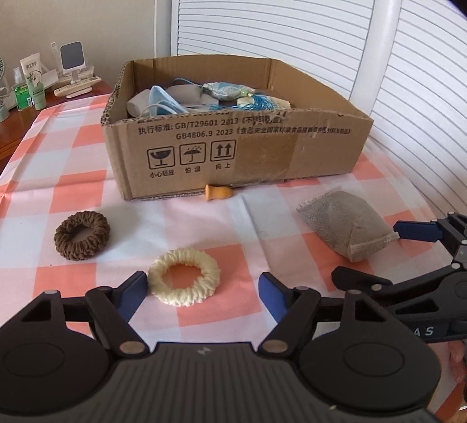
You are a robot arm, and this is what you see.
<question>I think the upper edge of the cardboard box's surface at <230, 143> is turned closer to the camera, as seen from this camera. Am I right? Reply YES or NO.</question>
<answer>YES</answer>
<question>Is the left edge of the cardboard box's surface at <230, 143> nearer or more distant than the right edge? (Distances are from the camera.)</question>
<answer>nearer</answer>
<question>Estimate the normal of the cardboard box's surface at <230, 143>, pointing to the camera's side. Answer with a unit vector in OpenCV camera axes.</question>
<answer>[0.30, 0.73, -0.61]</answer>
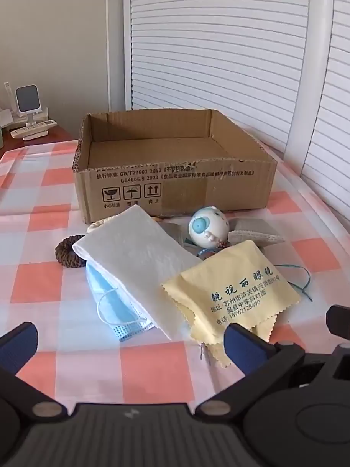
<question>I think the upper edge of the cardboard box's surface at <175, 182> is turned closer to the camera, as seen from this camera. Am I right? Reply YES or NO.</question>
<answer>YES</answer>
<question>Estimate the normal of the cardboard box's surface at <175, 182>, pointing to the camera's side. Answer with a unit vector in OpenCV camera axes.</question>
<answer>[0.22, 0.65, -0.73]</answer>
